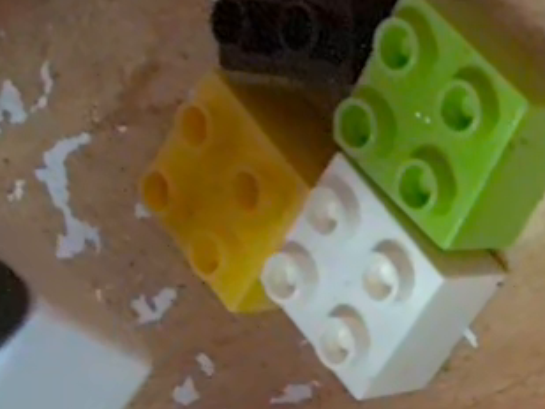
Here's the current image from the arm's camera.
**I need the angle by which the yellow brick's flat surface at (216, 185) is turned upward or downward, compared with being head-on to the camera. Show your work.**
Normal (right, down, forward): [-0.70, 0.04, -0.71]
Result: Down by 3°

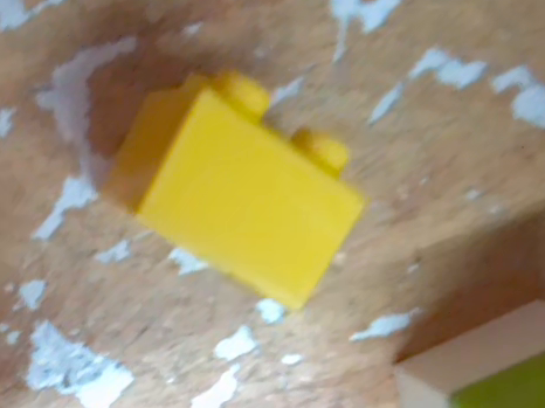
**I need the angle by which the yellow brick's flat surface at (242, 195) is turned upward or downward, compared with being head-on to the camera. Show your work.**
Normal (right, down, forward): [0.41, 0.08, -0.91]
Result: Down by 4°

